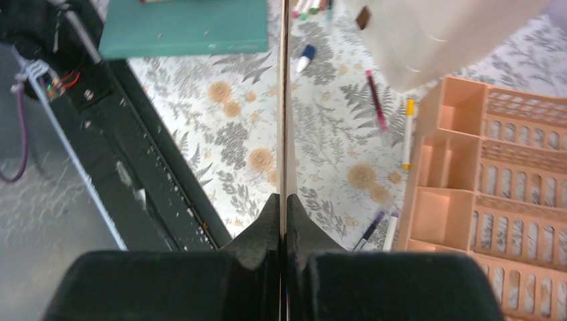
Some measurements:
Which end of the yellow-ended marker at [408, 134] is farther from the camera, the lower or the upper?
the upper end
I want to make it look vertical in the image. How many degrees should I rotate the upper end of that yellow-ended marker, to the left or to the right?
turn it 5° to the left
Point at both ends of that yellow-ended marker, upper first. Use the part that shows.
[410, 98] and [405, 168]
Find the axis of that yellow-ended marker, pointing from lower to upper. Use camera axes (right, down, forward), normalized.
(0.15, -0.97, 0.18)
